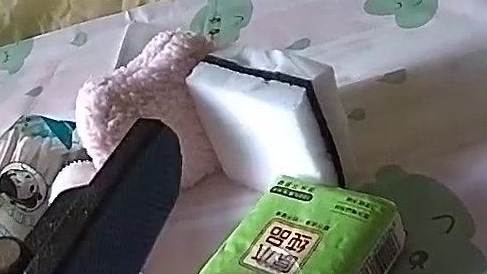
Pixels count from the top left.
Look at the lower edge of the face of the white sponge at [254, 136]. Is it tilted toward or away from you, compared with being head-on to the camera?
away
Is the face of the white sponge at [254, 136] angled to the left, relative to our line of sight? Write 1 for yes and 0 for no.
1
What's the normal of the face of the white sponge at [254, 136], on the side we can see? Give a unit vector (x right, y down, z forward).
(-0.58, 0.63, -0.51)
